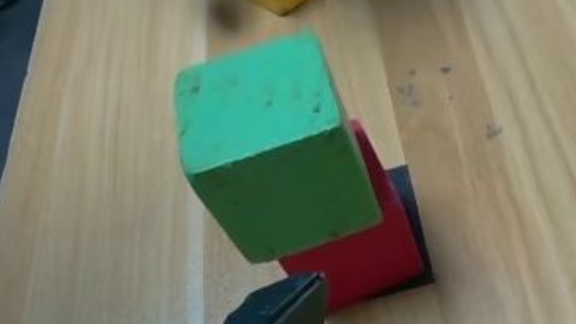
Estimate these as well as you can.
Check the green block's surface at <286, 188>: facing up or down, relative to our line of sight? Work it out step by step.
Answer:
Normal (right, down, forward): [0.10, 0.61, -0.78]
Result: Down.
